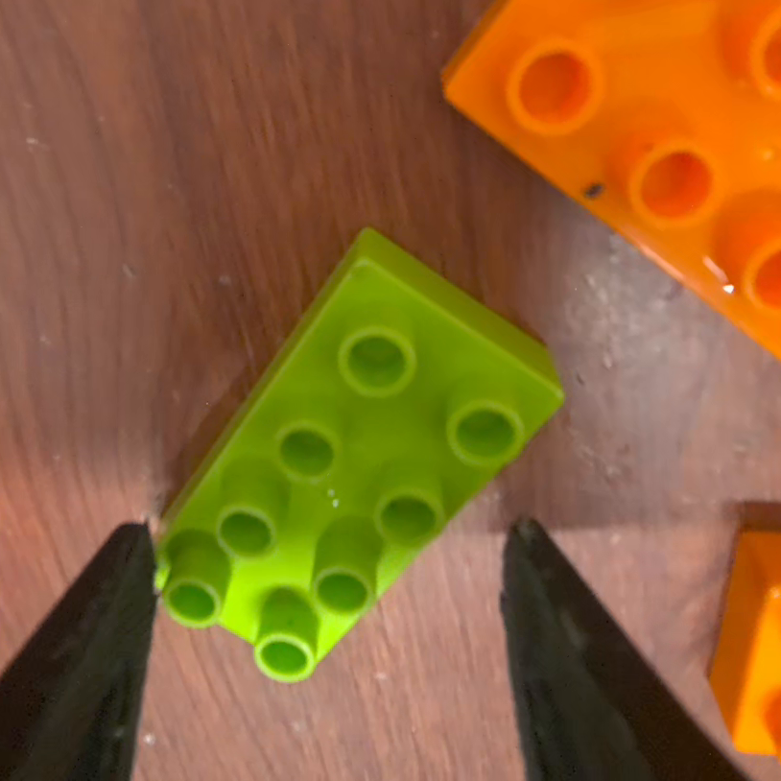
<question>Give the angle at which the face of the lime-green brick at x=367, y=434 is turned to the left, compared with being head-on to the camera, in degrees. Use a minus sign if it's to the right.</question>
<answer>6</answer>
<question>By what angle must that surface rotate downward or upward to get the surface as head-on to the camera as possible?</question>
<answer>turn it 37° upward</answer>
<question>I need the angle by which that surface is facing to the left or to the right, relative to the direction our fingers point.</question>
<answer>7° to the left</answer>
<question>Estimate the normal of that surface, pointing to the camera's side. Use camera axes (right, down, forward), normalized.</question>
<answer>x=-0.06, y=0.55, z=-0.83</answer>
